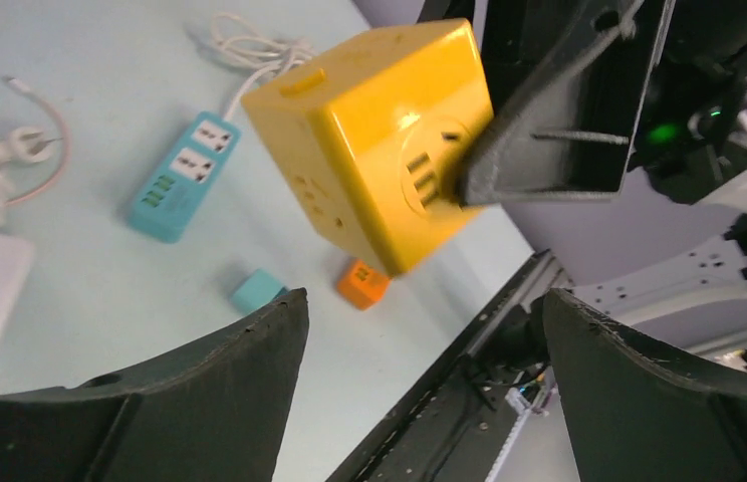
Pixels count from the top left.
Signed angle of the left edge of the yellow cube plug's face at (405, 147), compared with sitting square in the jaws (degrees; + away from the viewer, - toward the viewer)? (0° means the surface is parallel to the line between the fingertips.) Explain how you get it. Normal (right, down, forward): x=0.50, y=0.24, z=-0.83
Line between the fingertips: x=0.99, y=-0.01, z=-0.13
Result: -37
